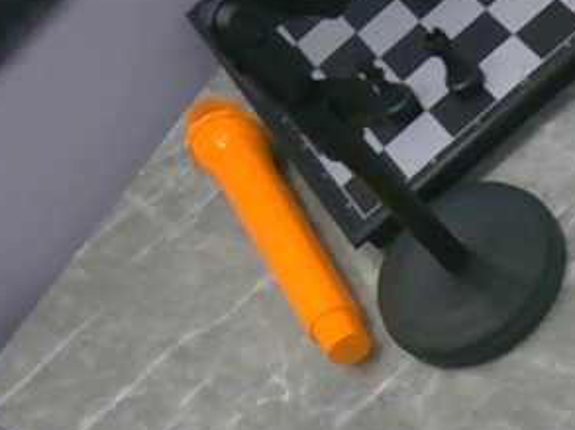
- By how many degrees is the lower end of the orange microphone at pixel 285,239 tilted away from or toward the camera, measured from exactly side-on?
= Toward by 49°.
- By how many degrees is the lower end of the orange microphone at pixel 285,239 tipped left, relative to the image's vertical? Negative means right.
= -31
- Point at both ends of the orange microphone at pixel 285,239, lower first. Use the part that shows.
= 359,364 and 201,98
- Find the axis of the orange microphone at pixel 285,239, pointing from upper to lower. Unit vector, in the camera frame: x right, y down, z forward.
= x=0.31, y=0.59, z=-0.75
